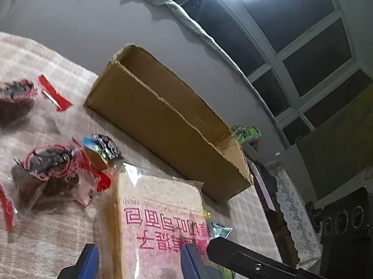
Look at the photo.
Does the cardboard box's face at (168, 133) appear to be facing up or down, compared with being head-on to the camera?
Down
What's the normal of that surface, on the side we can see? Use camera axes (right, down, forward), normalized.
(-0.02, 0.57, -0.82)
